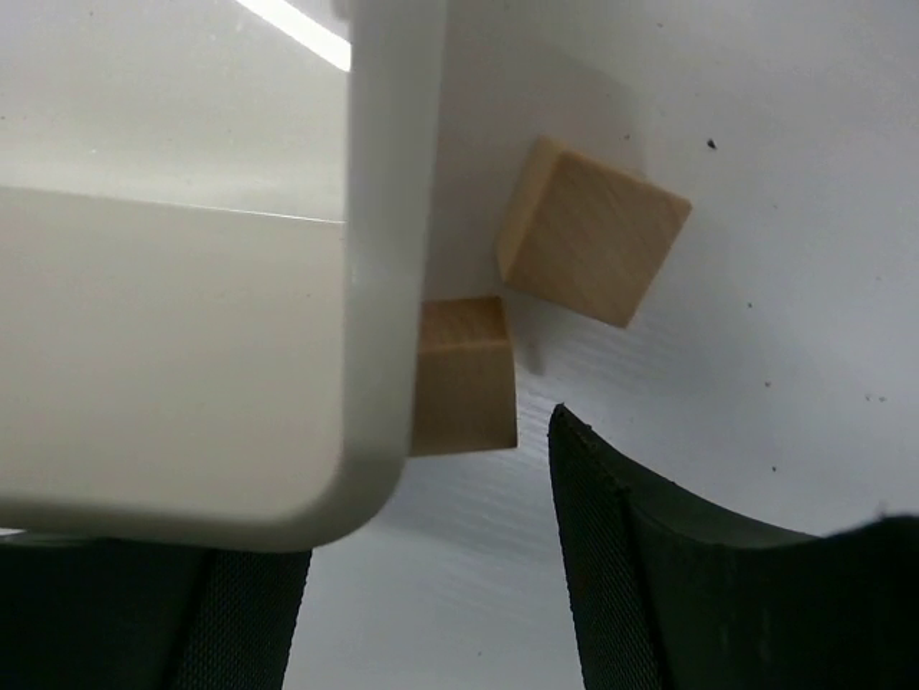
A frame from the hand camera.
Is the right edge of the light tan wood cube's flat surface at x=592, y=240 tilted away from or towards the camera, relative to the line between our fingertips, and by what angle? 3° towards.
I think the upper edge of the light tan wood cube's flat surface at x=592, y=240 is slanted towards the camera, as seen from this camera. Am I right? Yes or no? Yes.
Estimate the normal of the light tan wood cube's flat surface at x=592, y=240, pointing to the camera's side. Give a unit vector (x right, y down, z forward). [-0.06, 0.42, -0.91]
